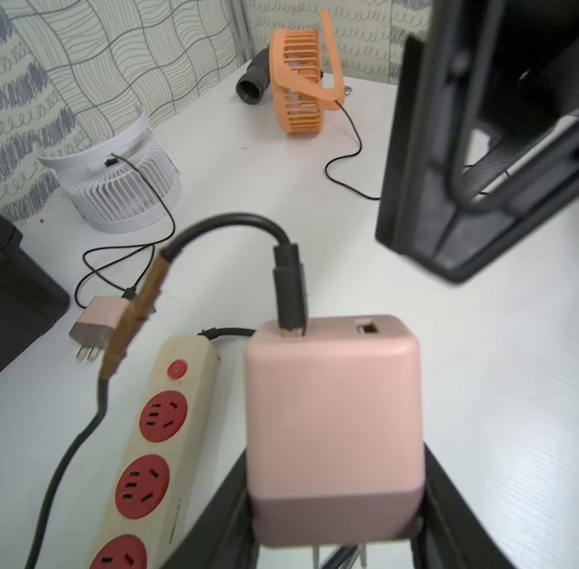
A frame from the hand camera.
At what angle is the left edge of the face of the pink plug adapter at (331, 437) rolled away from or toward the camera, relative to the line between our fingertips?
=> 1° toward the camera
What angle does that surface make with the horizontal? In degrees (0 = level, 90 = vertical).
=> 37°
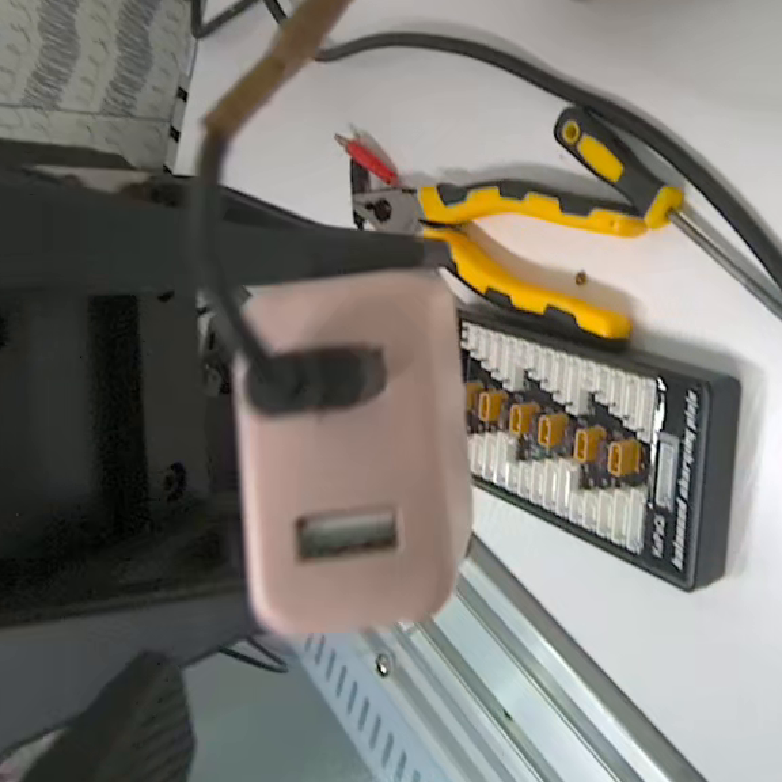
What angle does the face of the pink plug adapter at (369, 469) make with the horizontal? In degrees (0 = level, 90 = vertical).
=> 48°
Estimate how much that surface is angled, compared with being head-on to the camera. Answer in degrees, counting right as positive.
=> -6
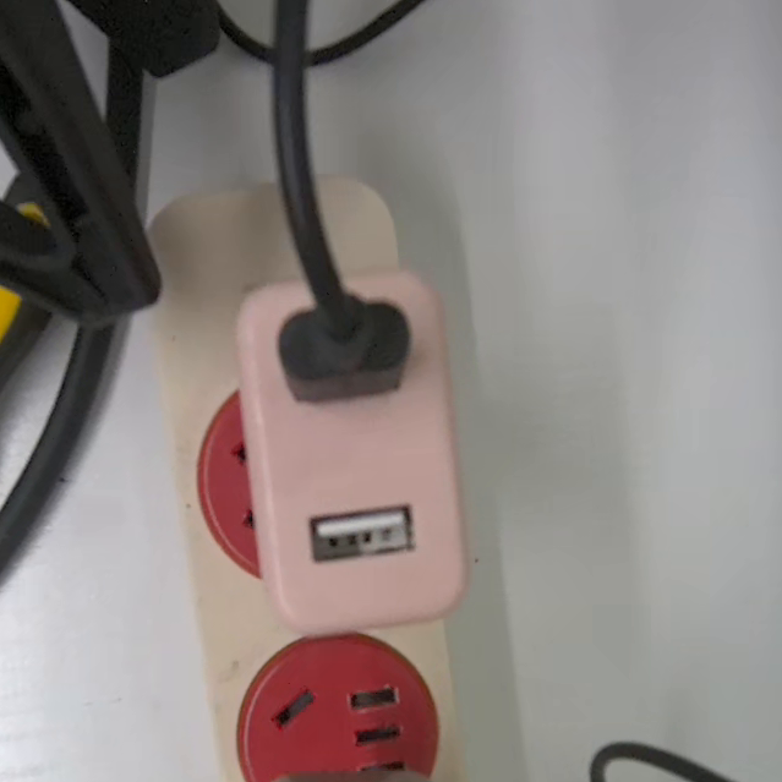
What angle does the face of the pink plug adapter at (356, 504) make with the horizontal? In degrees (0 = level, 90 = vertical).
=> 4°
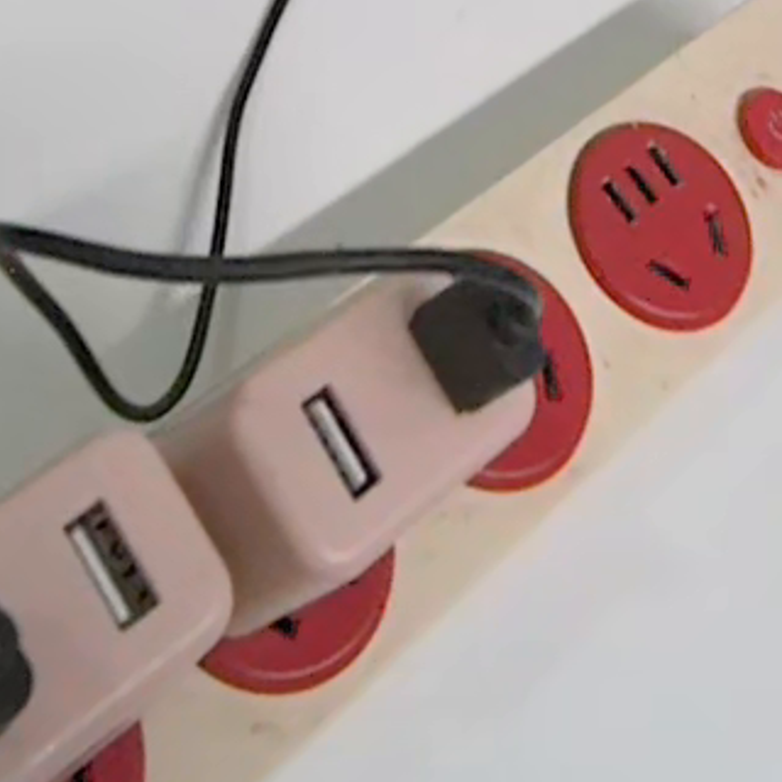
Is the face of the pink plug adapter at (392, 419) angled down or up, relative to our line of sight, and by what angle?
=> 12° up
